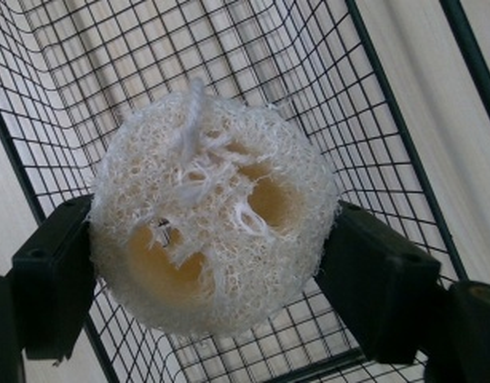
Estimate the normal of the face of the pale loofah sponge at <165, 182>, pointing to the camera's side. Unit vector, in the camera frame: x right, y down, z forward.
x=0.19, y=0.25, z=-0.95
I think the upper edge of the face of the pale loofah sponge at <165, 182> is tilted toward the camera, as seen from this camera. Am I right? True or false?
True.
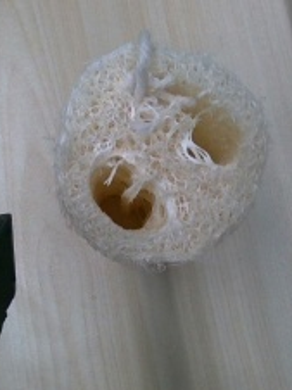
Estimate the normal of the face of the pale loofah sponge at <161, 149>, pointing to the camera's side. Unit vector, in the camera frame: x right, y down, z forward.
x=0.12, y=0.01, z=-0.99
